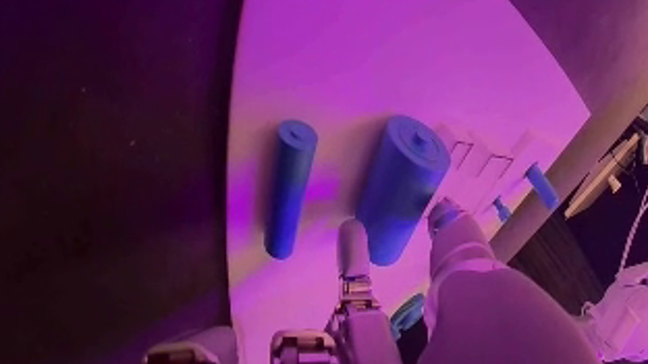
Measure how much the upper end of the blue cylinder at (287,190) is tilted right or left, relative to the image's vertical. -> right by 10°
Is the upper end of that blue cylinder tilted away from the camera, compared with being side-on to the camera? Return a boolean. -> false
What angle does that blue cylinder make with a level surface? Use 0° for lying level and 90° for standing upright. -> 1°
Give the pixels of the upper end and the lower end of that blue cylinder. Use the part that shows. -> (301,122) and (277,258)
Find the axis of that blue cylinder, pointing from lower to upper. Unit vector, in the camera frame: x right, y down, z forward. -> (0.25, -0.77, -0.59)
